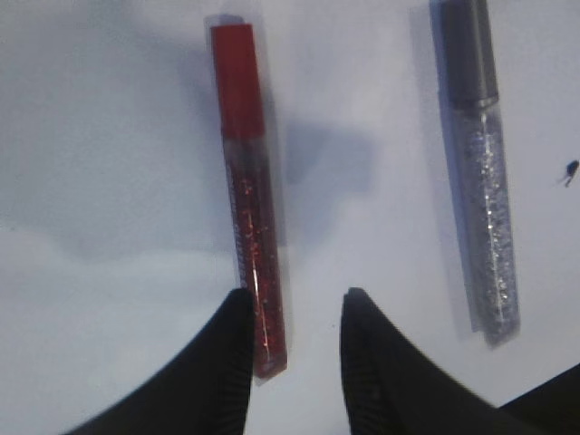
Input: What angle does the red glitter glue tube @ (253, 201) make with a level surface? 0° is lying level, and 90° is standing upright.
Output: 1 degree
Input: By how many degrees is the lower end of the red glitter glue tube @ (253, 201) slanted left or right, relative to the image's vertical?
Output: 7 degrees right
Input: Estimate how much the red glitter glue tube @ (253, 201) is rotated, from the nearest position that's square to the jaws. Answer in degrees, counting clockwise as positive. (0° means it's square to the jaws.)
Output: -6
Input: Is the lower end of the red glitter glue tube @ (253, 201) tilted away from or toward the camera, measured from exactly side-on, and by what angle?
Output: 23 degrees away
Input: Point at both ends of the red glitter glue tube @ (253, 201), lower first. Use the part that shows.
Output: (275, 377) and (230, 24)
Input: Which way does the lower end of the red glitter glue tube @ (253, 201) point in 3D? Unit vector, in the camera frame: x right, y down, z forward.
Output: x=0.09, y=0.92, z=0.38
